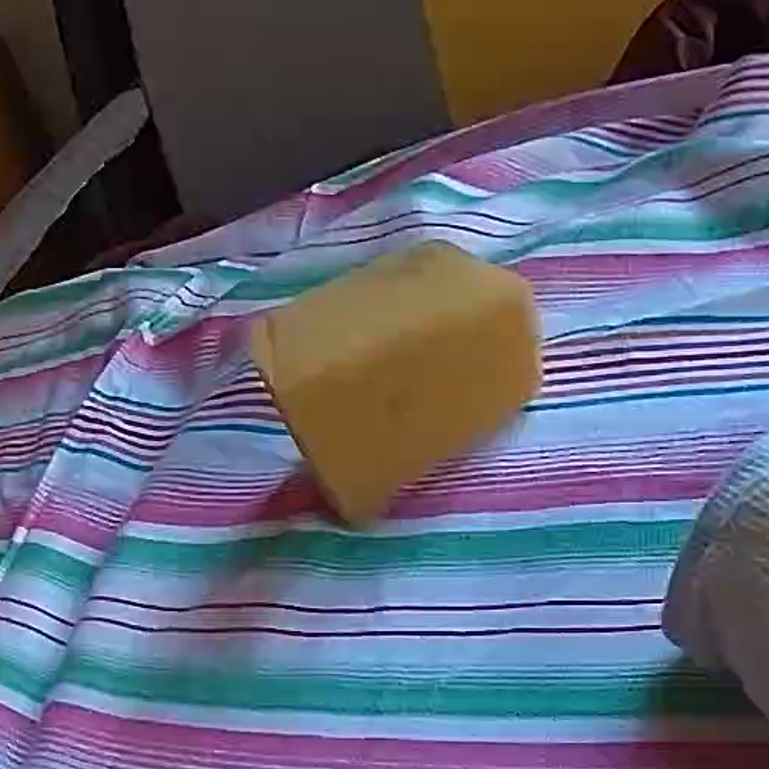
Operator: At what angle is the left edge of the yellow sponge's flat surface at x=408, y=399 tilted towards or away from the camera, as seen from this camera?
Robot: 29 deg towards
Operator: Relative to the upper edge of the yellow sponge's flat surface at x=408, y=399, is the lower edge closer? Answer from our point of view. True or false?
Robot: False
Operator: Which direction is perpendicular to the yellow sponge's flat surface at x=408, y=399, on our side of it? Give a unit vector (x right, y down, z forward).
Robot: (0.43, 0.35, -0.83)
